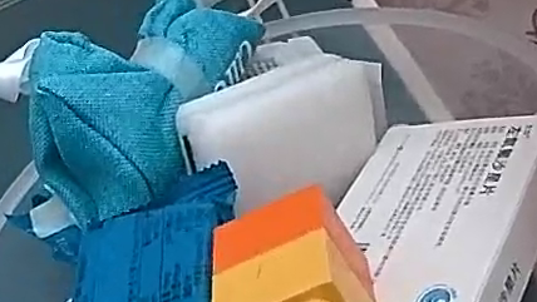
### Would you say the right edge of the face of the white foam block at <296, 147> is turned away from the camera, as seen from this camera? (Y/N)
Y

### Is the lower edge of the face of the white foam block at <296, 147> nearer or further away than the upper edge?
Further away.

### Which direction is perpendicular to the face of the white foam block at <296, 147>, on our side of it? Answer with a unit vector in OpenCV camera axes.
[0.49, 0.22, -0.84]

